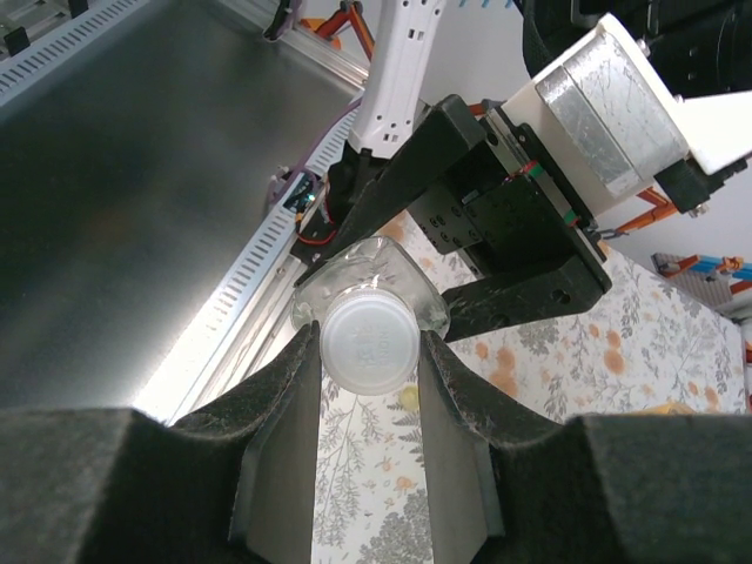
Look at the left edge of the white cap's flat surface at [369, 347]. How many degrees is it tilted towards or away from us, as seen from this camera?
3 degrees towards.

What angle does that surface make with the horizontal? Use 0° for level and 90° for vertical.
34 degrees.

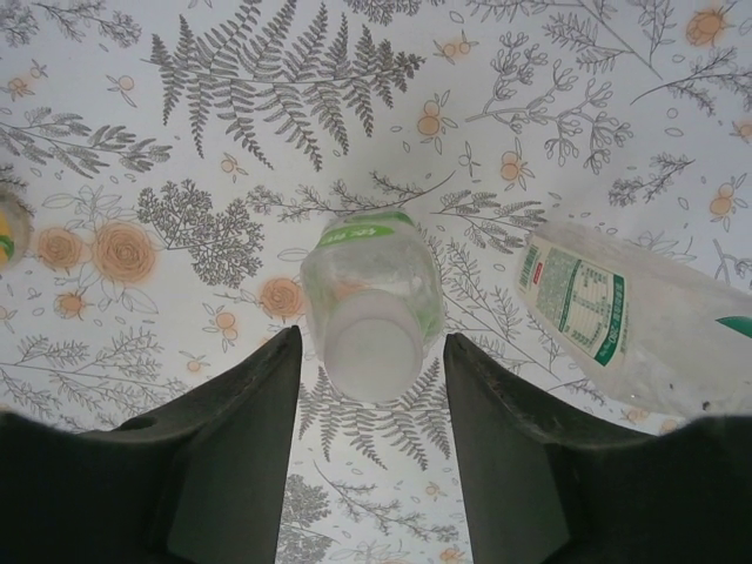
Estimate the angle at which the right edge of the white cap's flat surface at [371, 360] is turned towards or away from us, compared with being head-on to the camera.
2 degrees towards.

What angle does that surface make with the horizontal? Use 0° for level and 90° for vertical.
6 degrees.

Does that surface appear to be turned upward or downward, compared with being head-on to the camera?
Down.

